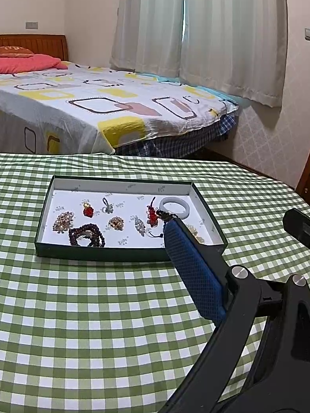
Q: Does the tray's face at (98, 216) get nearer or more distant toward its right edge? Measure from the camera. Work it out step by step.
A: Normal (right, down, forward): (0.21, -0.79, -0.58)
Result: More distant
